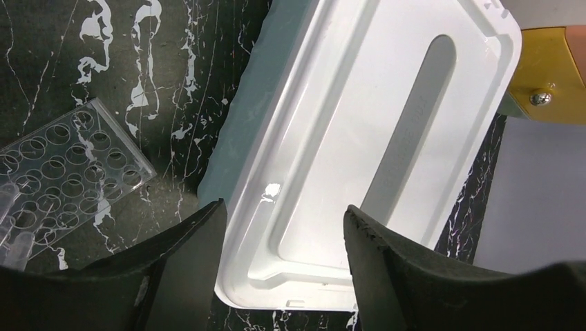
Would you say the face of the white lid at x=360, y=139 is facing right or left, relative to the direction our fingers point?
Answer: Right
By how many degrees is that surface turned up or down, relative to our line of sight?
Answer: Down by 14°
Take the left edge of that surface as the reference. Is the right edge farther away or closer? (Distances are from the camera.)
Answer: Farther away
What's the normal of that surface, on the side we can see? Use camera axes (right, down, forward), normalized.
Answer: (0.51, 0.25, -0.82)
